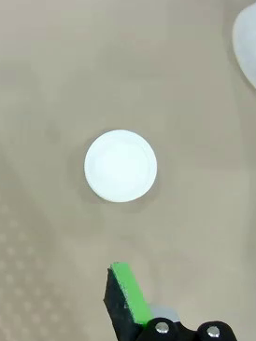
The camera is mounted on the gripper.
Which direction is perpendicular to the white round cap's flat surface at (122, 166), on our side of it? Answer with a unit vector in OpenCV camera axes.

x=0.24, y=-0.14, z=-0.96

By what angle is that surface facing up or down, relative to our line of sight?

9° up

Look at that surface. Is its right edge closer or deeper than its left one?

deeper

